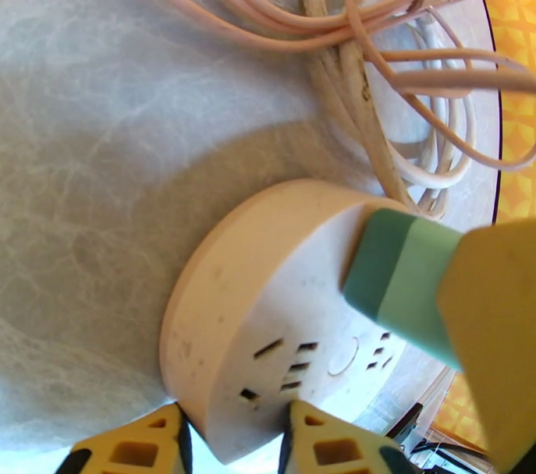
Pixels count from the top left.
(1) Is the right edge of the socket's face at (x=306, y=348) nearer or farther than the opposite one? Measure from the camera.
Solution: farther
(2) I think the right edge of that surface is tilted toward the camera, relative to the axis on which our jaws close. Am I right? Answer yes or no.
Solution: no
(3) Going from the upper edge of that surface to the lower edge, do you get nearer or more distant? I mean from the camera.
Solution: more distant
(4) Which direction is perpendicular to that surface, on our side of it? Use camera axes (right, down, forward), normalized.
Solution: x=0.59, y=0.29, z=-0.75
